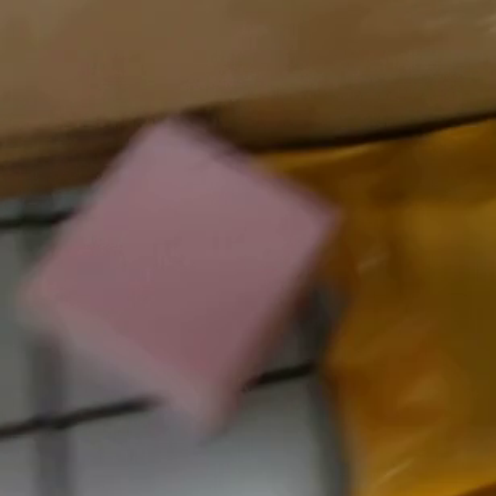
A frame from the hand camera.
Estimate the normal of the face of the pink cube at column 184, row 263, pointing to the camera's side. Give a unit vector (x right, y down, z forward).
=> x=-0.05, y=-0.33, z=-0.94
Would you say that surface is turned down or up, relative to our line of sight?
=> Up
